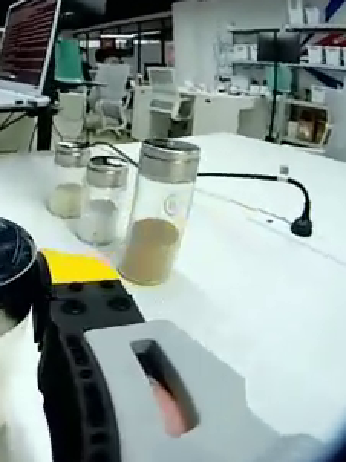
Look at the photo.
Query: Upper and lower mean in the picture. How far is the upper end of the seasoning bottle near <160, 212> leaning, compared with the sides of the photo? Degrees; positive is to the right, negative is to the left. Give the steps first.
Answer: Ends: upper <170, 139>; lower <142, 283>
Result: 11
